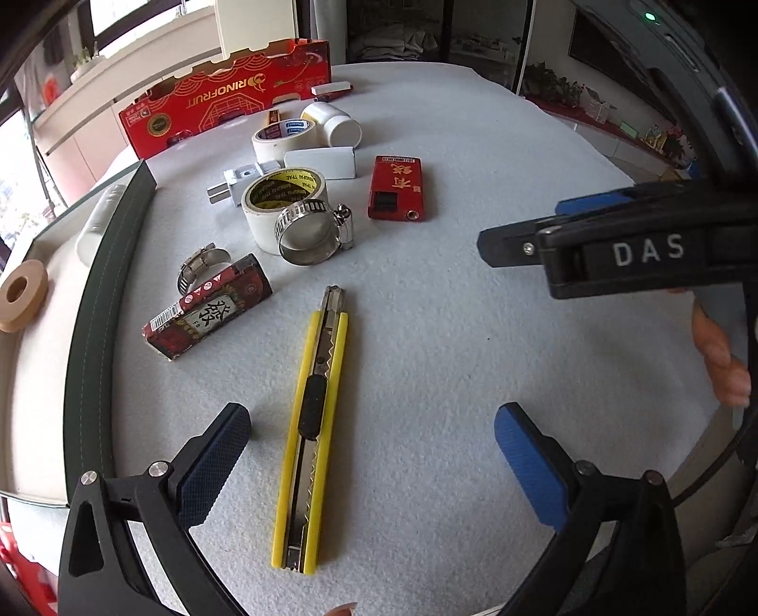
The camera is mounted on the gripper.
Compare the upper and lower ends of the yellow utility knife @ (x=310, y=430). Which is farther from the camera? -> upper
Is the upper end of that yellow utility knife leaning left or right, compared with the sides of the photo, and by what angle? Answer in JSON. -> {"direction": "right", "degrees": 8}
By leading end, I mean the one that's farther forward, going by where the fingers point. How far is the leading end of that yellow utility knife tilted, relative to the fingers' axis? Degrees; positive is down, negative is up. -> -44
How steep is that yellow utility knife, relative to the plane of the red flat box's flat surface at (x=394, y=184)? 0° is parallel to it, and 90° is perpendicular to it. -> 2°
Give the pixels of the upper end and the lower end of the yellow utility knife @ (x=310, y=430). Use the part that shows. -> (x=335, y=286) and (x=294, y=572)
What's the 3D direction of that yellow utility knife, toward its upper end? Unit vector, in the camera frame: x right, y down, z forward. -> [0.07, -0.83, 0.55]
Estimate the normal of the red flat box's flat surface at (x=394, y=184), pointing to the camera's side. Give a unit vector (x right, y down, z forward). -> [0.02, -0.53, -0.85]
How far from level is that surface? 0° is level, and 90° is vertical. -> 0°
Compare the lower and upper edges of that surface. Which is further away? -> upper
